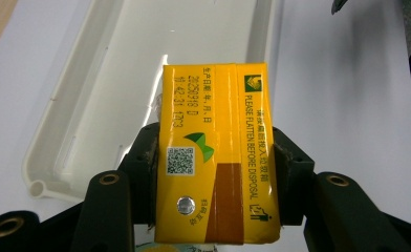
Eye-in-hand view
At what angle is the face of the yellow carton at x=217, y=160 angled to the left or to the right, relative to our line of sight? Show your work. Normal (right, down, forward): x=0.04, y=-0.25, z=-0.97
Result: 5 degrees right.
